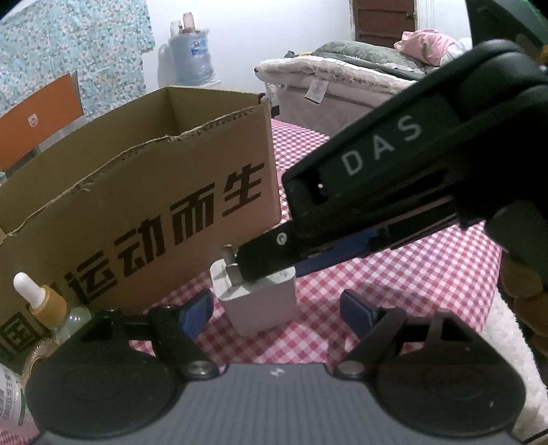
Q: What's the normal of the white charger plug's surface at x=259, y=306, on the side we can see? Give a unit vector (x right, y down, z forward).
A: [0.28, 0.64, -0.71]
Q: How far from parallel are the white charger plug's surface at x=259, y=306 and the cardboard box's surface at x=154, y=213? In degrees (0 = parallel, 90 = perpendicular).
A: 23 degrees
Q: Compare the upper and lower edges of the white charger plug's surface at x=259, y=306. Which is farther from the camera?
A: lower
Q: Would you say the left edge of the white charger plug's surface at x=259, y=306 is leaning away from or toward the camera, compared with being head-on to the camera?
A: toward
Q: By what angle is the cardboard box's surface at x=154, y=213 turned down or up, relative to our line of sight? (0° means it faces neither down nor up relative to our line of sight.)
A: down by 29 degrees
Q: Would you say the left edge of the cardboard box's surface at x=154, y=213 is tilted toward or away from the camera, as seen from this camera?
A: toward
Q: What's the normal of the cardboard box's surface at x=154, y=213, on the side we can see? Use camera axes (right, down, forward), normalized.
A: [0.63, 0.49, -0.60]
